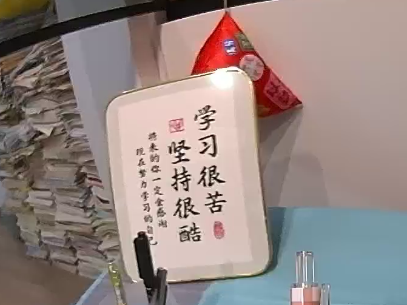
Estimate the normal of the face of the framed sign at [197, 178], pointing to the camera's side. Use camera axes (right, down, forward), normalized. (-0.29, -0.06, -0.95)
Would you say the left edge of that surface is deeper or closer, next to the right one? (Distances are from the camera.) deeper
